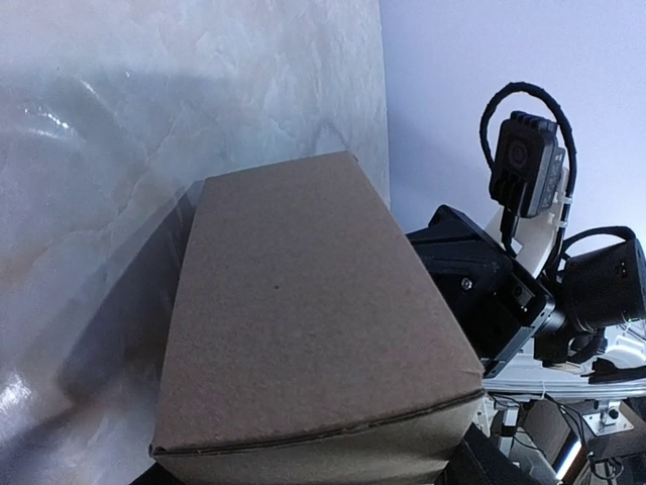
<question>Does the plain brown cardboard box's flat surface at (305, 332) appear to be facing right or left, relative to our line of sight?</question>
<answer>Left</answer>
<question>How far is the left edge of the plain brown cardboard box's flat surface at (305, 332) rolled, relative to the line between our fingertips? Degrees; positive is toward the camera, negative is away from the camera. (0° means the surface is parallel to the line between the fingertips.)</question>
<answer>-4</answer>
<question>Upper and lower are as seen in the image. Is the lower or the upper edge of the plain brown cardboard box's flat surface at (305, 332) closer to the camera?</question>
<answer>Lower</answer>
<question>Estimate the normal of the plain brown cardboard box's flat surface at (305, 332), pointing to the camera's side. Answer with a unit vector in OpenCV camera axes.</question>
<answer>(-0.09, -0.81, -0.58)</answer>
